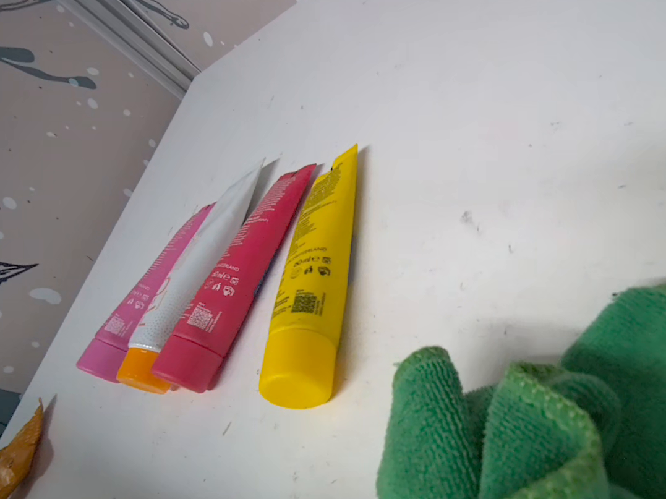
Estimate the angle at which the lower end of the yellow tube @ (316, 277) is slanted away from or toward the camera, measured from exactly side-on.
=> toward by 42 deg
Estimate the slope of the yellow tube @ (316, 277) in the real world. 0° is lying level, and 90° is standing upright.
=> 9 deg
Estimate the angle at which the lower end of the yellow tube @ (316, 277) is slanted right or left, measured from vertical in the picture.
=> left by 13 deg
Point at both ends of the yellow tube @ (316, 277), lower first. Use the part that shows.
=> (287, 408) and (347, 141)
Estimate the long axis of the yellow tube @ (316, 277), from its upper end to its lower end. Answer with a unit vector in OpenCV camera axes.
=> (-0.18, 0.72, -0.67)
